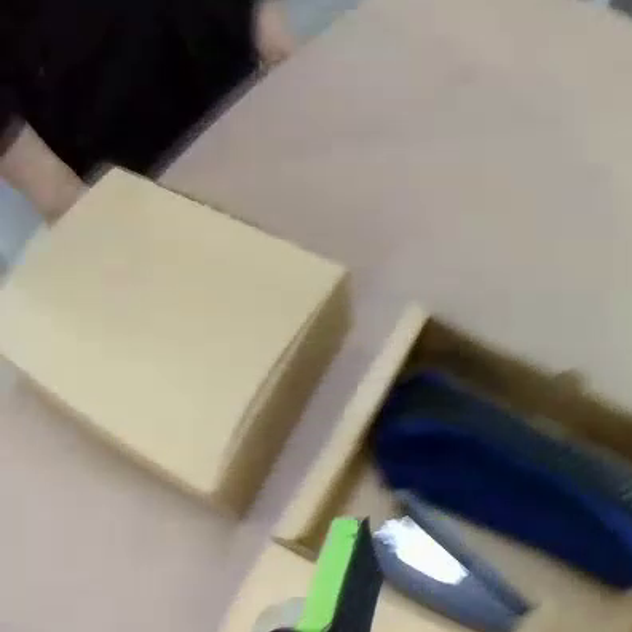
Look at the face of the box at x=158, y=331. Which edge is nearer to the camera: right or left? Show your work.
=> Normal (right, down, forward): (-0.09, -0.50, -0.86)
Result: the right edge
